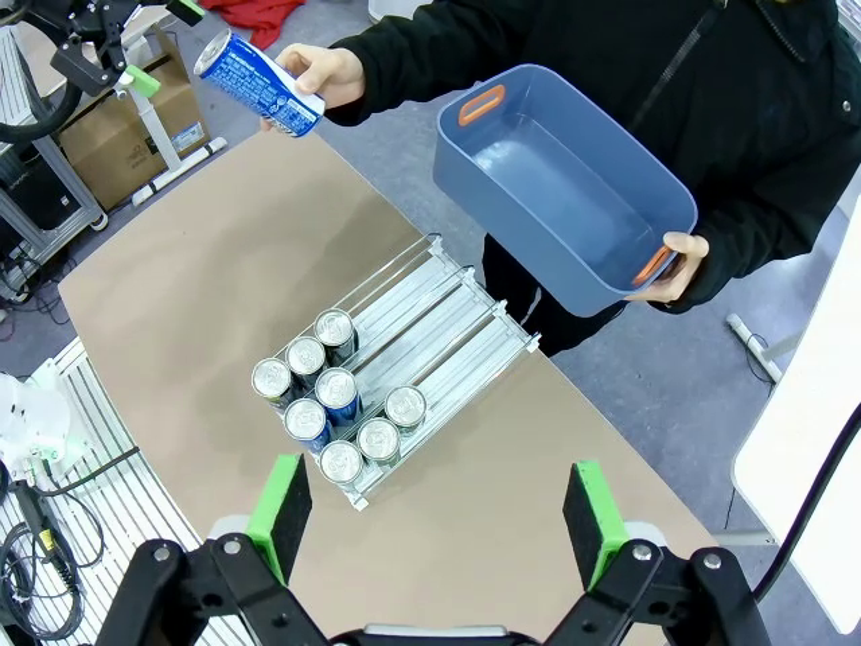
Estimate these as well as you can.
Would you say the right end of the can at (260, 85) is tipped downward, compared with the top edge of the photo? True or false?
True.
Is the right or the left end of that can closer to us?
Left.
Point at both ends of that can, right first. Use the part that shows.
(313, 127) and (207, 44)
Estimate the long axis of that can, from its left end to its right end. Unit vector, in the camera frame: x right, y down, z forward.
[0.52, 0.31, 0.80]
